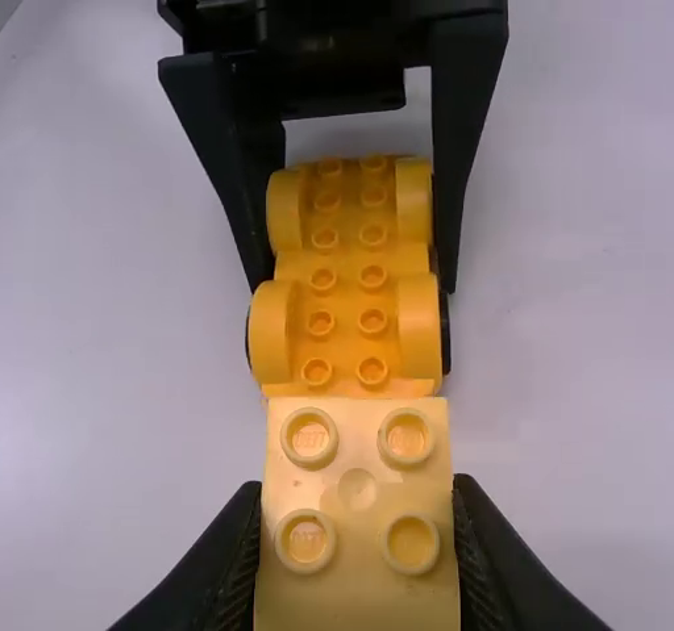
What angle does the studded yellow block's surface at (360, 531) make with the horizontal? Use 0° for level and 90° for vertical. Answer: 6 degrees.
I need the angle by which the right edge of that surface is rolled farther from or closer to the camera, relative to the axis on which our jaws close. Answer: 1 degree closer.
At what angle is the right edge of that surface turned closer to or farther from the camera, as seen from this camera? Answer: 1 degree closer.
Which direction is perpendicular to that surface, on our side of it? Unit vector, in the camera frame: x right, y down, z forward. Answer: [-0.06, -0.44, -0.90]
